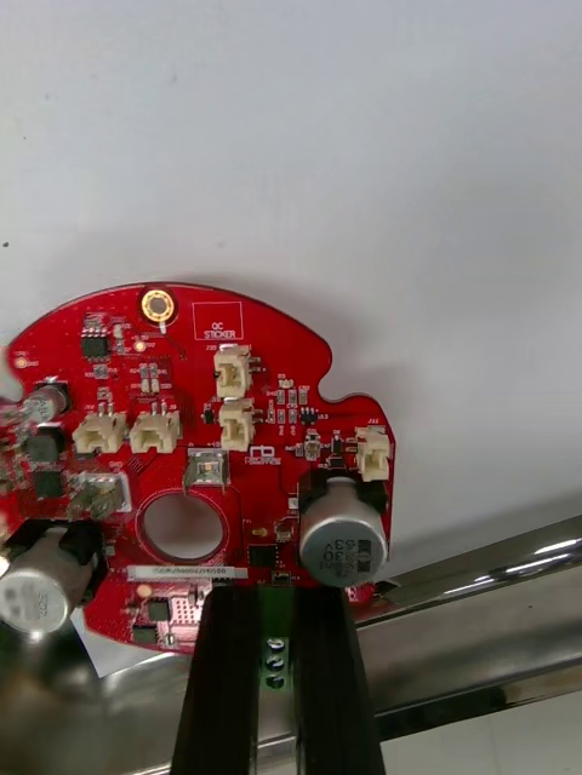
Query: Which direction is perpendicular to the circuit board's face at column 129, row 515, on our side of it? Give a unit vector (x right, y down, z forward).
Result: x=0.07, y=0.33, z=-0.94
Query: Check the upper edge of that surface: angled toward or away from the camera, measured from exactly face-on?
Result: Toward.
